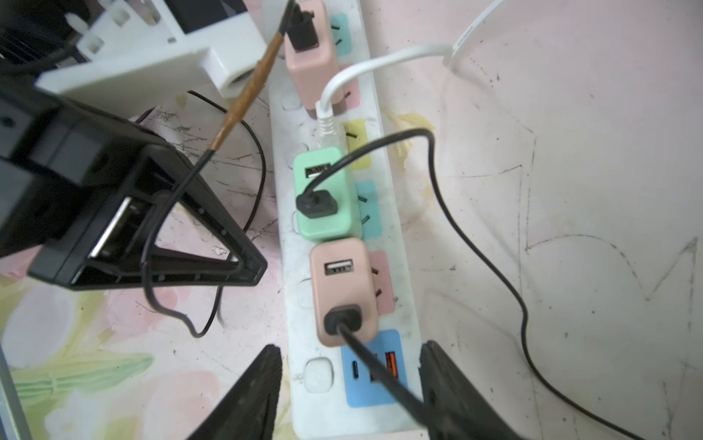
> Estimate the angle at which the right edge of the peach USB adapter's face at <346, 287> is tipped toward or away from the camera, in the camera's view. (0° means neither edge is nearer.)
toward by 5°
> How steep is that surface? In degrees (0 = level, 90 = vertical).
2°
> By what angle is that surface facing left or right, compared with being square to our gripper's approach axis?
left by 6°
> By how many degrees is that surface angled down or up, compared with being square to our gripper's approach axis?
up by 40°
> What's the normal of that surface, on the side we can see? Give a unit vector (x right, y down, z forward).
x=-0.08, y=-0.22, z=-0.97
